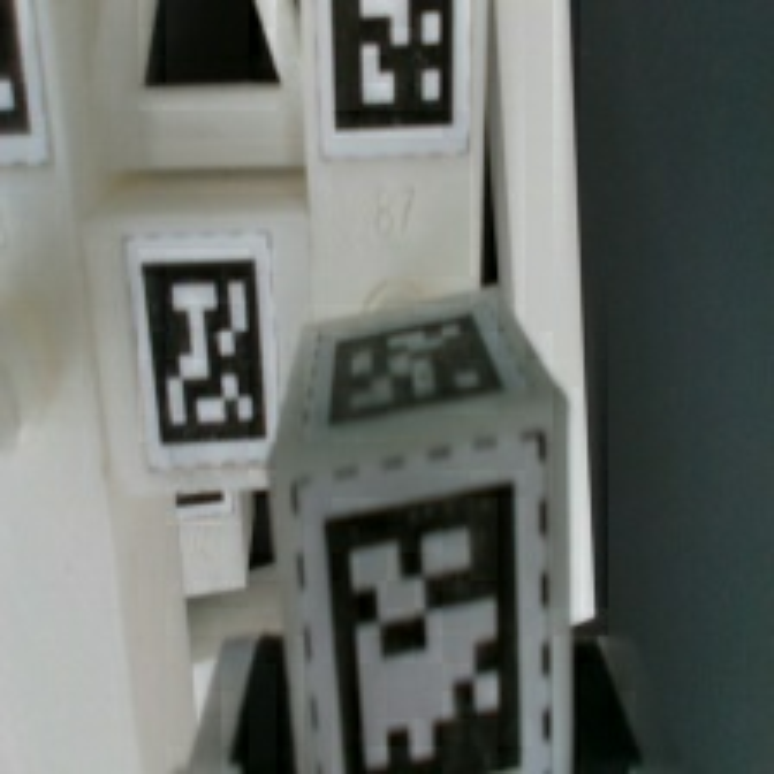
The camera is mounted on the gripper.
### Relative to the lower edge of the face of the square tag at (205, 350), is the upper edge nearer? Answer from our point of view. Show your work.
Normal (right, down, forward): x=0.03, y=0.34, z=-0.94
Result: Yes.

